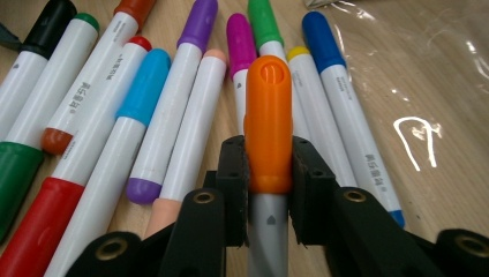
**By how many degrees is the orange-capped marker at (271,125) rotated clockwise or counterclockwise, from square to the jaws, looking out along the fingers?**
1° CW

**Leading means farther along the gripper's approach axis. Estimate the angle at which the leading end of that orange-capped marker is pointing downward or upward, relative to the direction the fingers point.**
69° up

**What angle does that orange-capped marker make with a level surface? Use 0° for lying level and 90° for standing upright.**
20°

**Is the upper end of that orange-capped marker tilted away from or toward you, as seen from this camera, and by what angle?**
7° away

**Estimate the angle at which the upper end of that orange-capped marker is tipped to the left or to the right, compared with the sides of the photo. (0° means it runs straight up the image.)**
1° right

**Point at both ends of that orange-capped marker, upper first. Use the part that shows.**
(272,55) and (271,193)

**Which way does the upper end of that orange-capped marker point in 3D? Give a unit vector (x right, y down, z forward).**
[0.02, -1.00, 0.07]

